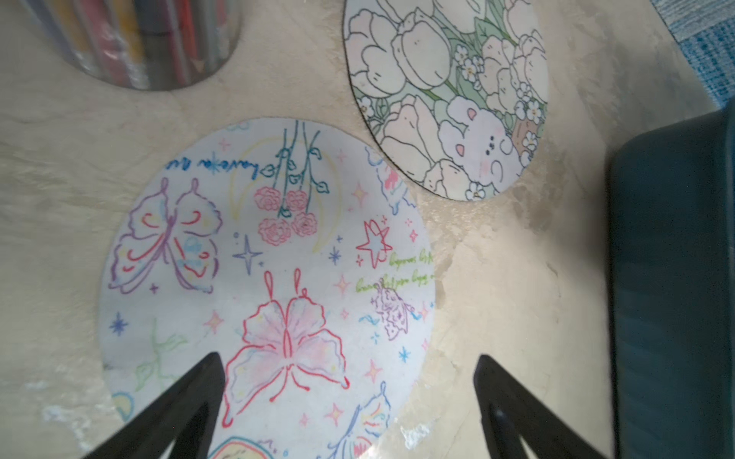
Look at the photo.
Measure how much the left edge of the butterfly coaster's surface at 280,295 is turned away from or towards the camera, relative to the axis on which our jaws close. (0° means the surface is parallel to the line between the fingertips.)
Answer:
towards by 21°
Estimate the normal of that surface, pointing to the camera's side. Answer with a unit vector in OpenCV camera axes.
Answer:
x=0.40, y=0.02, z=-0.92
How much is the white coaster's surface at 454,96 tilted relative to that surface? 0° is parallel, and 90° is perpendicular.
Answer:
0°
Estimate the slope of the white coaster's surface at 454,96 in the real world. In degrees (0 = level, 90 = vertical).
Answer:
1°
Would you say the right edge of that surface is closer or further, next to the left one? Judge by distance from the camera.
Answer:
further
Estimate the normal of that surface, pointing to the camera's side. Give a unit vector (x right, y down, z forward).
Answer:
x=0.40, y=0.01, z=-0.92
